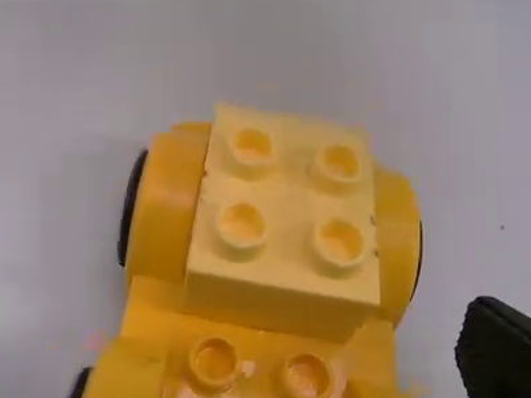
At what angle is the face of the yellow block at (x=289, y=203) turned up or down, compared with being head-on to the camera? Up by 30 deg.
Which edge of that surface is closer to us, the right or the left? The left edge.
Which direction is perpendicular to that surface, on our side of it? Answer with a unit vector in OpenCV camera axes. [0.18, -0.50, -0.85]
